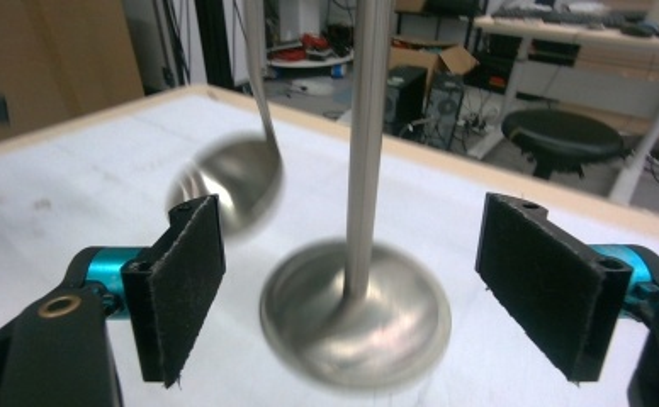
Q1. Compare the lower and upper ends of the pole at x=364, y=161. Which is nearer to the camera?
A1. Upper.

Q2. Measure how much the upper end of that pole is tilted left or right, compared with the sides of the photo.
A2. 4° right.

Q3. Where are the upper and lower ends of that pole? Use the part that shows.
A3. x=375, y=0 and x=354, y=309

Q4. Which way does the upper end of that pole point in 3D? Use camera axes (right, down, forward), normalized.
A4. x=0.01, y=-0.84, z=-0.54

